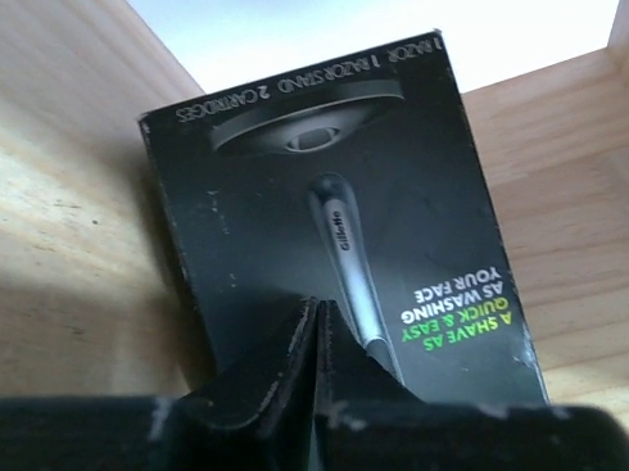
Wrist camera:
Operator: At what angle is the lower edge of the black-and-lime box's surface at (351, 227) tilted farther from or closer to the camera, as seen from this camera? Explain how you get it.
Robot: Normal (right, down, forward): [-0.05, 0.02, -1.00]
Result: farther by 1°
